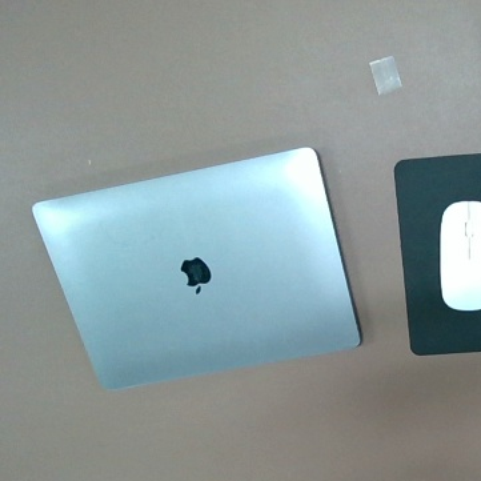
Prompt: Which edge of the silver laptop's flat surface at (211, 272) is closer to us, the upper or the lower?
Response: Upper.

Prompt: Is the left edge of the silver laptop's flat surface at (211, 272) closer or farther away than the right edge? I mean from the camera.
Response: Farther away.

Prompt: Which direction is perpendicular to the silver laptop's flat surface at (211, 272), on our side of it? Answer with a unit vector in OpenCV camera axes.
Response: x=-0.36, y=0.15, z=-0.92

